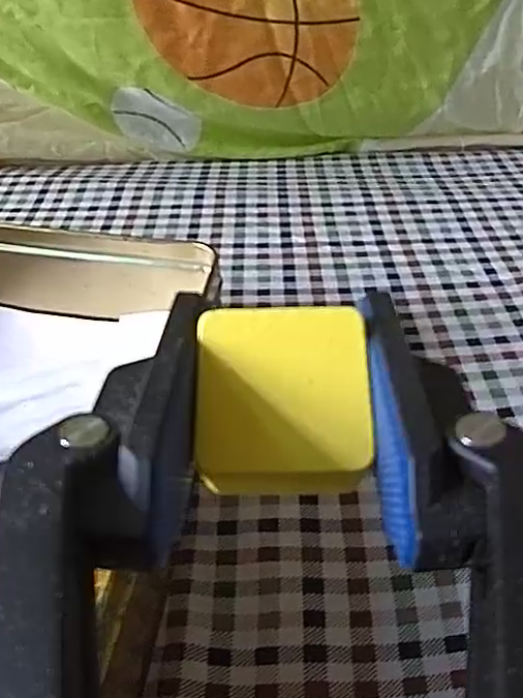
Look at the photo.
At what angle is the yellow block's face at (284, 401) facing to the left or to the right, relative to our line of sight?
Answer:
3 deg left.
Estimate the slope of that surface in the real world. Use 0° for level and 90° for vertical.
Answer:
35 deg.
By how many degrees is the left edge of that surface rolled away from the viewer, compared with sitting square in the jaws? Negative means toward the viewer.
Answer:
5
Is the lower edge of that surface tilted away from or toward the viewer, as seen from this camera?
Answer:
Toward.
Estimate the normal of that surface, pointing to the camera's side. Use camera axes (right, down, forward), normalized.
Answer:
x=-0.09, y=-0.28, z=-0.95
